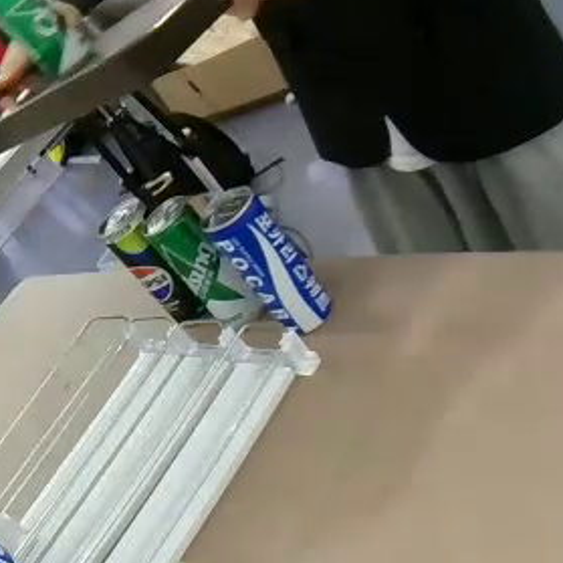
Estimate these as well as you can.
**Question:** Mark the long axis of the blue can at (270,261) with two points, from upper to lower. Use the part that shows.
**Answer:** (218,197) and (319,326)

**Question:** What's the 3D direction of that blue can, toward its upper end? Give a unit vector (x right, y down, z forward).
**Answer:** (-0.53, -0.68, -0.51)

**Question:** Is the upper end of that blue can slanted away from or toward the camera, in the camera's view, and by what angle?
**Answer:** toward the camera by 29 deg

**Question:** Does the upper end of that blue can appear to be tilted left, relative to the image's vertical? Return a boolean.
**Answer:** true

